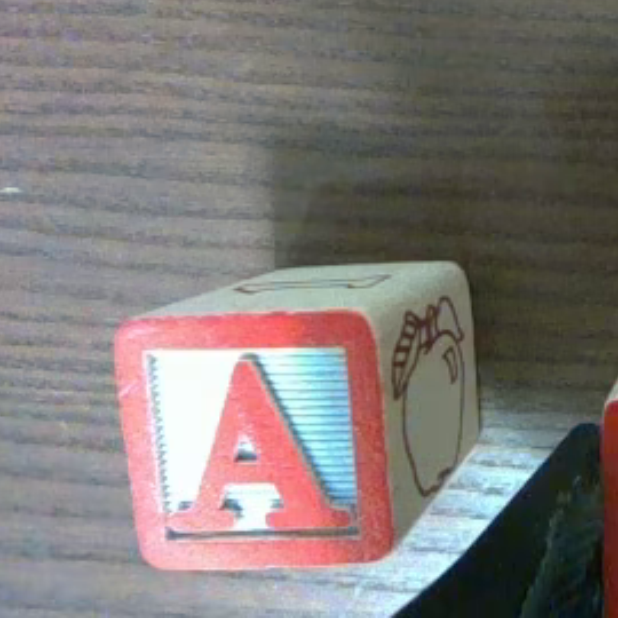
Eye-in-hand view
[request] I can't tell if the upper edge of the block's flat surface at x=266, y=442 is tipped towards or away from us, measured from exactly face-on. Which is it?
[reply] towards us
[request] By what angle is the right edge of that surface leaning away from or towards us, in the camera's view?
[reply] 33 degrees towards us
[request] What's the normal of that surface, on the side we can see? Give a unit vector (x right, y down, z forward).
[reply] (-0.49, 0.21, -0.85)
